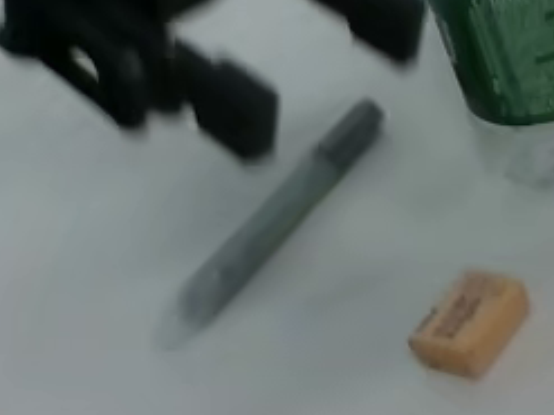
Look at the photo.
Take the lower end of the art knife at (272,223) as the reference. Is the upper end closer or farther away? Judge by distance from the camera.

Farther away.

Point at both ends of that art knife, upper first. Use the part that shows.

(379,105) and (164,343)

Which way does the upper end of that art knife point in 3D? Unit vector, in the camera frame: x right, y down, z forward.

[0.59, -0.65, 0.48]

